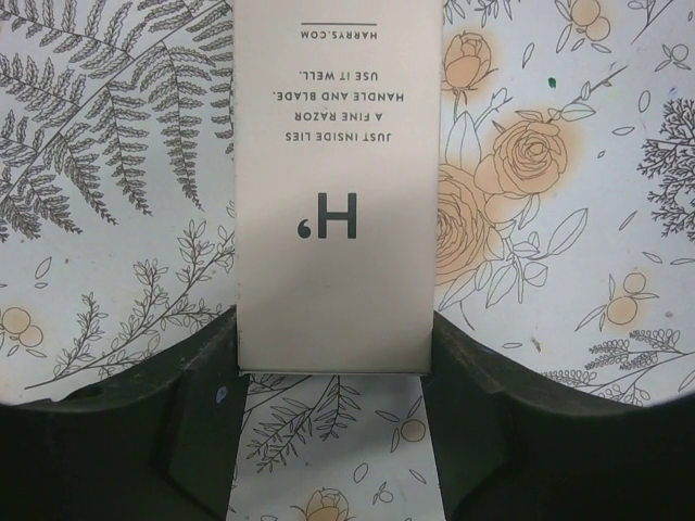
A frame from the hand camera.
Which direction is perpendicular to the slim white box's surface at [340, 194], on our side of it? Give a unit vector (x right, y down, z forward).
(0.03, 0.10, -0.99)
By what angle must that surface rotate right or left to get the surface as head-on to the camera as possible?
Turn it 1° left
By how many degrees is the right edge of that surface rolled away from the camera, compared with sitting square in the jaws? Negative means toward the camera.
1
